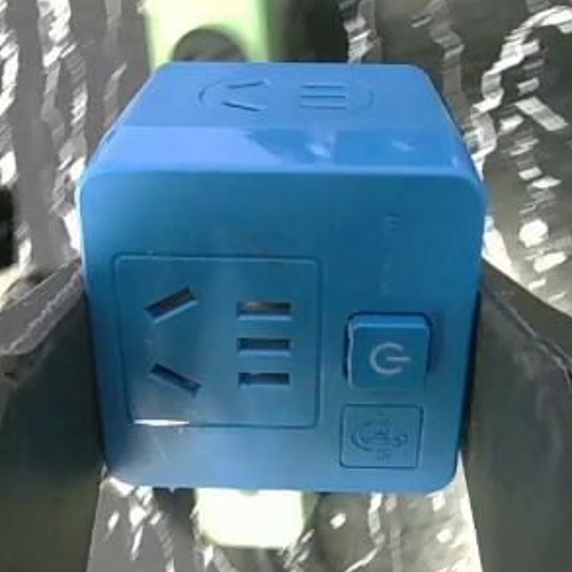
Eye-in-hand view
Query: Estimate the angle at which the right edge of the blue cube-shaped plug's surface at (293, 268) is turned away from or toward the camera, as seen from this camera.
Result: 4° toward the camera
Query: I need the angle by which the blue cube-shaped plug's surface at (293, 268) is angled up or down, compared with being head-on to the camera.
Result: 28° down
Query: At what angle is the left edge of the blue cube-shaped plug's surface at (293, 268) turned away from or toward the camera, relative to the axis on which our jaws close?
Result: 4° away from the camera
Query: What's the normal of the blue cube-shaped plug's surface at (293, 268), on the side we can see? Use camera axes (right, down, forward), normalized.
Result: [-0.07, 0.49, -0.87]
